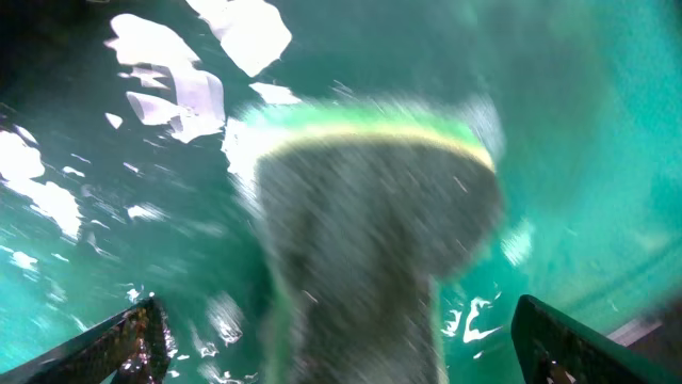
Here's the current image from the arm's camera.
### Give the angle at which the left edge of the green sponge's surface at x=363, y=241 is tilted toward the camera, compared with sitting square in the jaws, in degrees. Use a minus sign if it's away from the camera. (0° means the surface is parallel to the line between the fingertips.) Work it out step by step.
Normal (right, down, forward): (0.13, 0.29, -0.95)
Line between the fingertips: (1.00, 0.01, 0.00)
Result: 8

